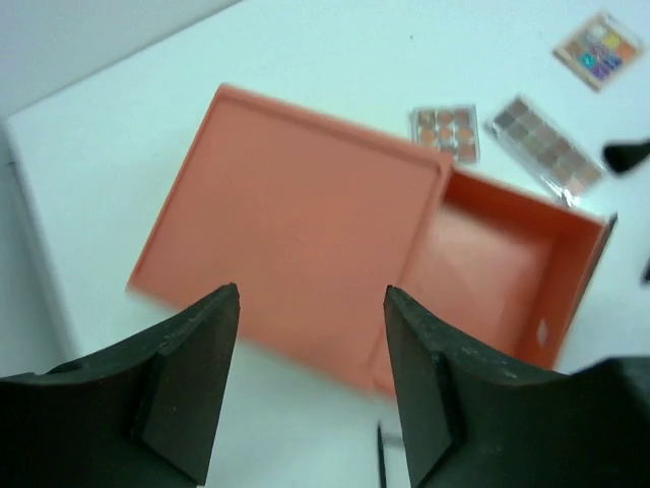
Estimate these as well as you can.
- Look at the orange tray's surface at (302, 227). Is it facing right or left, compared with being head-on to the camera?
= left
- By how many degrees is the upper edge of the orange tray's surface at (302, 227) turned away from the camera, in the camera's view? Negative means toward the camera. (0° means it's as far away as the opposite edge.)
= 14
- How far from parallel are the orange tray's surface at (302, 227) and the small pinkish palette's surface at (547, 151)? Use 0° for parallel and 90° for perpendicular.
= 0 deg
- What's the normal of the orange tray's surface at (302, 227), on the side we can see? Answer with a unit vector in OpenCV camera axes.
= [-0.14, -0.19, -0.97]
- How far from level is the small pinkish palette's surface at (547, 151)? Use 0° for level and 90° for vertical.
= 1 deg
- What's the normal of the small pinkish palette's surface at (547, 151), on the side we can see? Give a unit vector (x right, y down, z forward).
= [-0.14, -0.19, -0.97]
